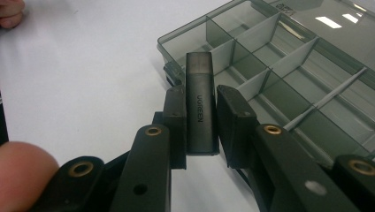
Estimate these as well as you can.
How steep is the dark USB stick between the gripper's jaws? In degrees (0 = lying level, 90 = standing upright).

2 deg

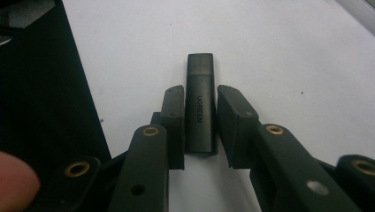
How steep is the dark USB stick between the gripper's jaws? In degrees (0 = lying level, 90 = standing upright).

1 deg

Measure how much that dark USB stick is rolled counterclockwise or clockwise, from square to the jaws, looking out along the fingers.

0 deg

